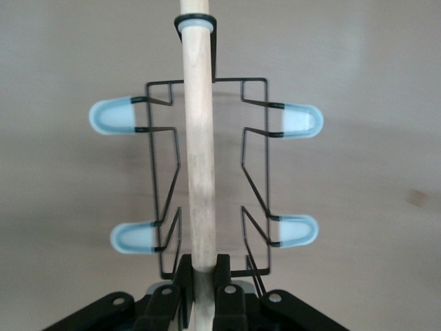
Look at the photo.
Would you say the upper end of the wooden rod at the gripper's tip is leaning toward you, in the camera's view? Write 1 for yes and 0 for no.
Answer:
1
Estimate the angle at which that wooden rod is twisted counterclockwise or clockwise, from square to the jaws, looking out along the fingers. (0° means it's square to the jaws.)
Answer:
0°.
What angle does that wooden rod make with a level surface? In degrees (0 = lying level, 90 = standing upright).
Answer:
4°.
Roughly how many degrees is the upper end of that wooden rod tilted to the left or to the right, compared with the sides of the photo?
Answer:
Left by 2°.
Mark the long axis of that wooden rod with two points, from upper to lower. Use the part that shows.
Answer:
(197, 26) and (206, 330)
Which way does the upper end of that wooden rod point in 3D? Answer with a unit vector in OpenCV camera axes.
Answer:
[-0.02, -0.99, -0.11]
